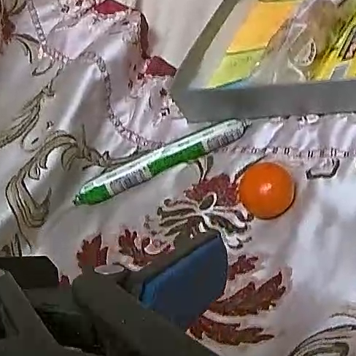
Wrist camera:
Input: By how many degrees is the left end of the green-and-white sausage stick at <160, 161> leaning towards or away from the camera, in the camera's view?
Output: 4° away from the camera
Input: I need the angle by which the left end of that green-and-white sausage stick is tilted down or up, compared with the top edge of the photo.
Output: 24° down
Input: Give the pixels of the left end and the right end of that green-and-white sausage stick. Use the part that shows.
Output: <73, 200> and <248, 122>
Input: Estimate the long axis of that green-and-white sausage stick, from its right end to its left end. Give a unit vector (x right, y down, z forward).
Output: (-0.91, 0.41, 0.06)
